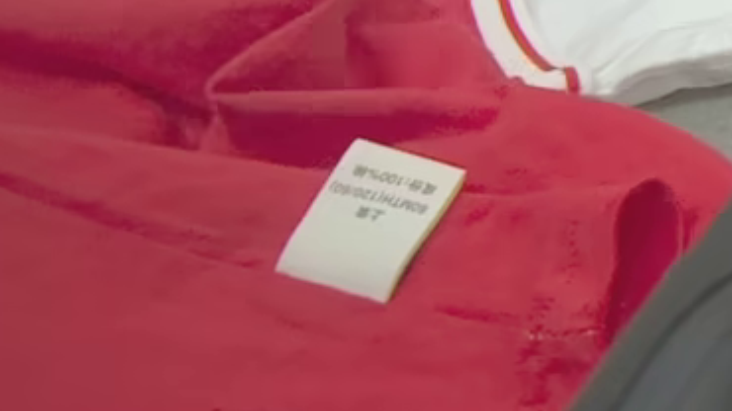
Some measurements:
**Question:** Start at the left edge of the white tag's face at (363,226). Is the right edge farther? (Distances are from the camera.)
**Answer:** No.

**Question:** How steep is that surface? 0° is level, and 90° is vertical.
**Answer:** 42 degrees.

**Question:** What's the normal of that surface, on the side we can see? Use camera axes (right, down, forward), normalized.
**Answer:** (-0.53, -0.13, -0.84)

